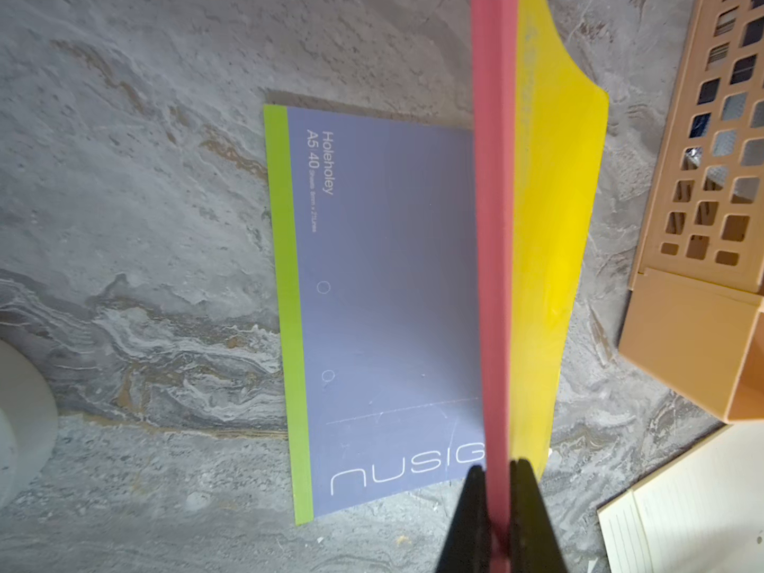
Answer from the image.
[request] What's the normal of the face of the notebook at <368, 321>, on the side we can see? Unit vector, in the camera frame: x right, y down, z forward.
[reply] (0.09, 0.22, -0.97)
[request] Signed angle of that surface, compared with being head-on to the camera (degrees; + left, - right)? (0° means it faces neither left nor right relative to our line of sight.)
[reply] -4
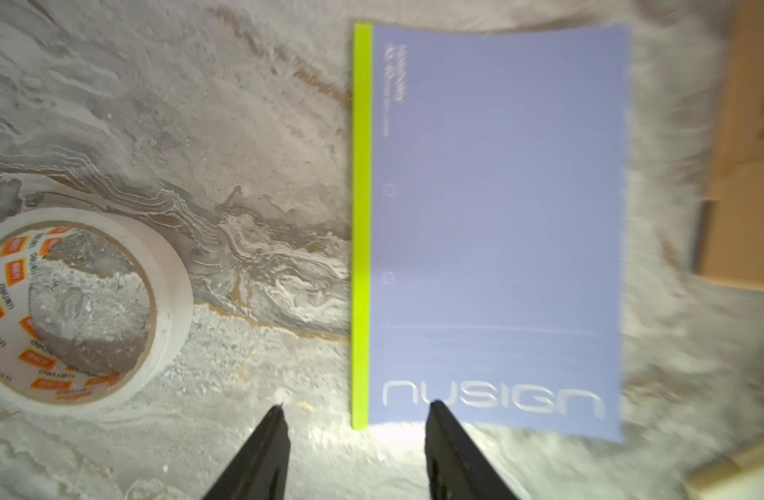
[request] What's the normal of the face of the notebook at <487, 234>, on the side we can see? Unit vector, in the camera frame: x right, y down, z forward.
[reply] (0.19, 0.04, -0.98)
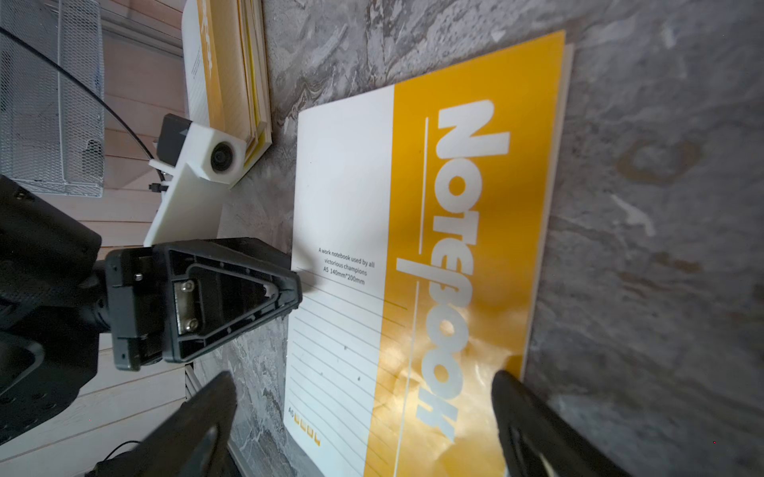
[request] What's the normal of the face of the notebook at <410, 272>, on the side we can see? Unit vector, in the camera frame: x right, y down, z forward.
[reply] (-0.69, 0.03, -0.72)
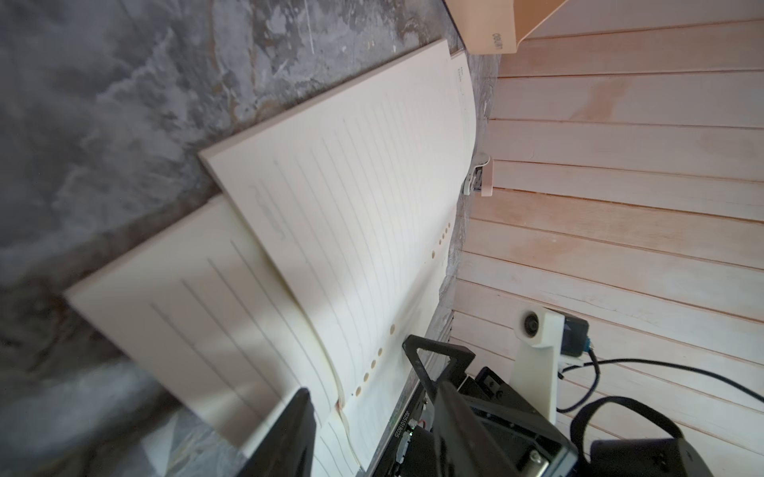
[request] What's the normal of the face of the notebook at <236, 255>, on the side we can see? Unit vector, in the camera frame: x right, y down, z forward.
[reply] (0.84, 0.13, -0.53)
